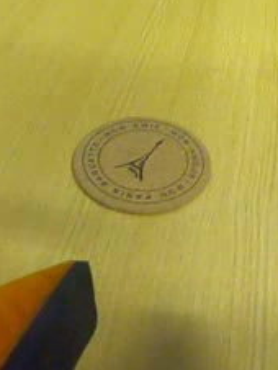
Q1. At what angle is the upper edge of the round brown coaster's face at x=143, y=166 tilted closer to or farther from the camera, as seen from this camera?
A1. 38° farther

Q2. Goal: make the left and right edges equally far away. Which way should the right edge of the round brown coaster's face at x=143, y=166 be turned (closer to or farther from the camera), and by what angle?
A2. turn it 1° closer to the camera

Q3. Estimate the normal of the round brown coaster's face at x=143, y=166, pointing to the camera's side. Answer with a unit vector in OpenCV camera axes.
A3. [0.00, -0.58, -0.82]

